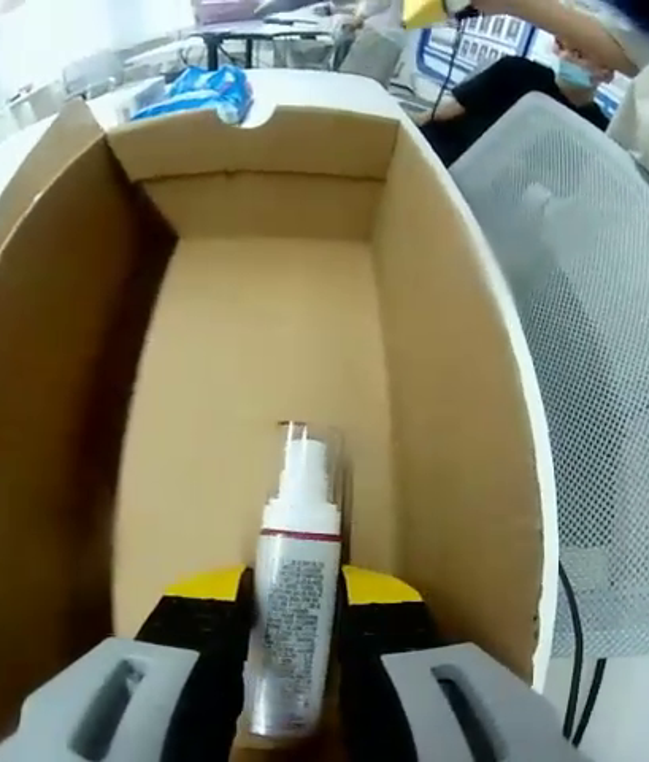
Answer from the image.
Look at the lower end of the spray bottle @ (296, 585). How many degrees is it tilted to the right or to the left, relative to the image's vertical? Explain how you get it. Ends: lower (276, 740); upper (313, 425)
Result: Left by 7 deg
